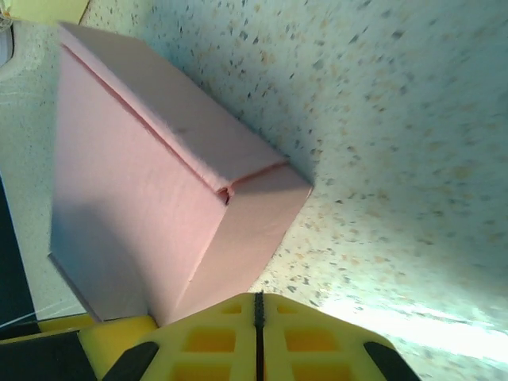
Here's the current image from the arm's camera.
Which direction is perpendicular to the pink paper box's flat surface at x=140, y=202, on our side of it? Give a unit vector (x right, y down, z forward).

(-0.59, 0.27, -0.76)

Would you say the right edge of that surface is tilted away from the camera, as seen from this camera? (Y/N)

N

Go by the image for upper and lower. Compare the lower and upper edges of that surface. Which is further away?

lower

